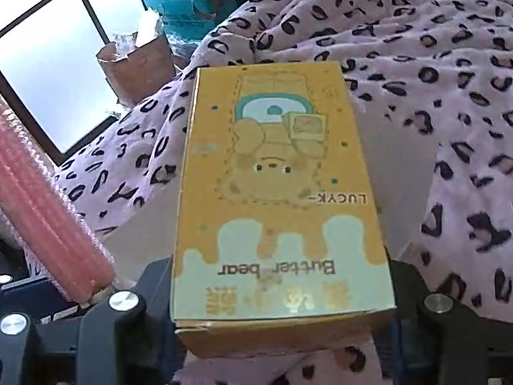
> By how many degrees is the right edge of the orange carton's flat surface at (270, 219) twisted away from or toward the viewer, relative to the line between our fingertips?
0°
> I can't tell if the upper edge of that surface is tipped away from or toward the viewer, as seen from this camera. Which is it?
away from the viewer
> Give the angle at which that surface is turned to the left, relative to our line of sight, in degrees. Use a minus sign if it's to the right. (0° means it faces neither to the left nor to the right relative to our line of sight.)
1
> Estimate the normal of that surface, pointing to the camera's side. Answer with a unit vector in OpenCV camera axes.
x=-0.05, y=-0.52, z=-0.85
